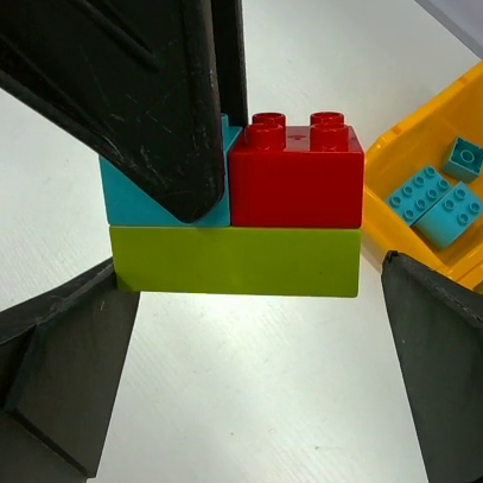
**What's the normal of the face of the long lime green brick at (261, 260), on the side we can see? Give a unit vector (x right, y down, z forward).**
x=-0.13, y=0.41, z=-0.90

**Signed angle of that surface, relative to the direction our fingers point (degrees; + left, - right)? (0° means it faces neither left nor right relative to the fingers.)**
5

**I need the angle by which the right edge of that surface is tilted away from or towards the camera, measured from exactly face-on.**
6° towards the camera

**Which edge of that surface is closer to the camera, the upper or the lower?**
the upper edge

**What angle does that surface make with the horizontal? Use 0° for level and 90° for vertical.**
45°

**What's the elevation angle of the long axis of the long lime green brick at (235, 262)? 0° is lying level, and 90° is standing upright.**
13°

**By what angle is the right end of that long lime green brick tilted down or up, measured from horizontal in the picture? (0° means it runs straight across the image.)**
1° down

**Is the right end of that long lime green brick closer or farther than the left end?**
closer

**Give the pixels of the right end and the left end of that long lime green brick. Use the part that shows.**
(360, 263) and (108, 260)

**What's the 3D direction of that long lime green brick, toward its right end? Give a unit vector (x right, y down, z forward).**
x=0.99, y=0.01, z=-0.15

